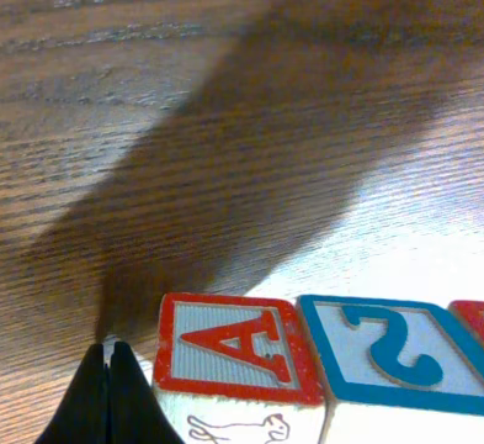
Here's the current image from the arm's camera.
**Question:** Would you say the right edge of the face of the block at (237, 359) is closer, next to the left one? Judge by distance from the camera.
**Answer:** nope

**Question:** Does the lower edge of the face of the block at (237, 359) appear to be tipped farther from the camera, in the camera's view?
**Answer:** nope

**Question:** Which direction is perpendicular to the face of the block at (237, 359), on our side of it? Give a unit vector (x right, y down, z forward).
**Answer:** [0.14, -0.86, -0.49]

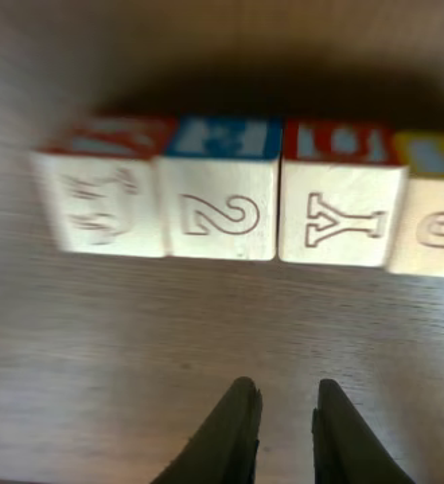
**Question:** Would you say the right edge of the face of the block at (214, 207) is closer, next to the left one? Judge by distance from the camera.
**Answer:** yep

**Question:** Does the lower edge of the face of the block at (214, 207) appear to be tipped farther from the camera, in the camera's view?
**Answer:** yep

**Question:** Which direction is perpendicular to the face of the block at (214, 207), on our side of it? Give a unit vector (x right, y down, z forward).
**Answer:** [-0.15, 0.57, -0.80]

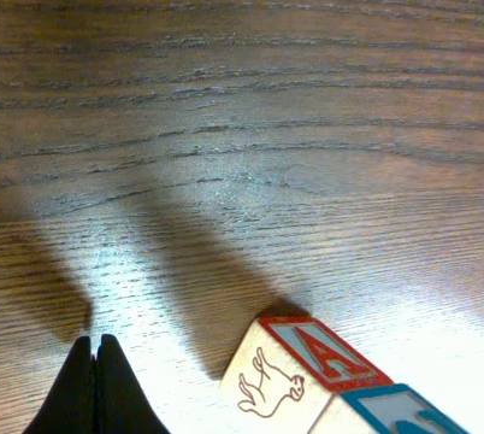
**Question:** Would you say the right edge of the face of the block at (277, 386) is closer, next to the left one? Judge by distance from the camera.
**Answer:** yep

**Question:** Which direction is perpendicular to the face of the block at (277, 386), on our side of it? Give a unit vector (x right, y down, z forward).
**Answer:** [-0.76, -0.07, -0.65]

